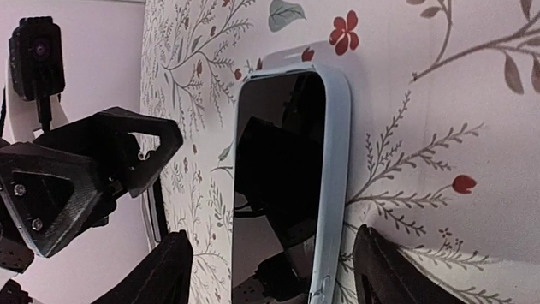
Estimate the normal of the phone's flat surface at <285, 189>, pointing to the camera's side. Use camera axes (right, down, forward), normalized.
[-0.82, 0.06, -0.57]

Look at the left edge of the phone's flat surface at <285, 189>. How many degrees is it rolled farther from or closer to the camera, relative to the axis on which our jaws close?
55° farther

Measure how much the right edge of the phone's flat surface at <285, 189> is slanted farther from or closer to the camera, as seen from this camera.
53° closer

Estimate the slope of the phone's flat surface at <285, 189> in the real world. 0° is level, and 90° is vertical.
3°

